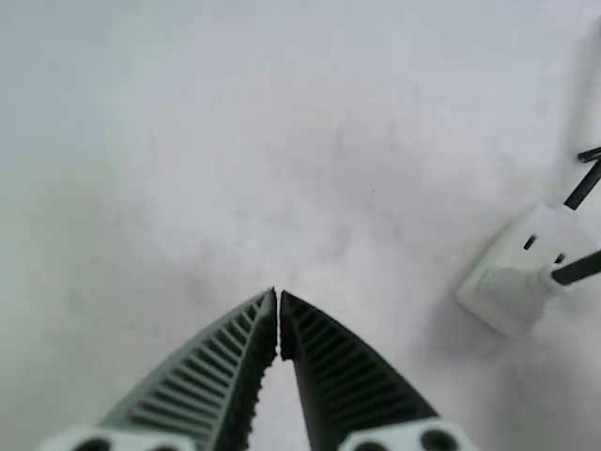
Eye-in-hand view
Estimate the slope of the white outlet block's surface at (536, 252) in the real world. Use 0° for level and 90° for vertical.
3 deg
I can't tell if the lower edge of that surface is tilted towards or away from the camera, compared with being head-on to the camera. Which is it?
towards
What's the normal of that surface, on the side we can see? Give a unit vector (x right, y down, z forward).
[-0.06, -0.25, -0.97]
